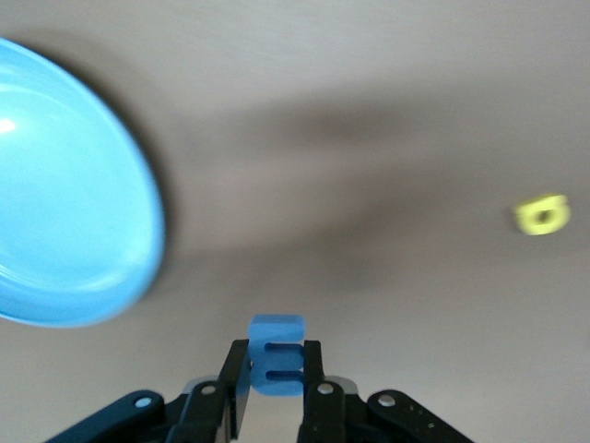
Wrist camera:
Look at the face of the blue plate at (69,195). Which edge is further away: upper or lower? Lower
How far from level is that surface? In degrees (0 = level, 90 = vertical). 2 deg
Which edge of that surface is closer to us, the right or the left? Right
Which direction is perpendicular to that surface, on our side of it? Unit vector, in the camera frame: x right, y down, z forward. (-0.10, 0.38, -0.92)
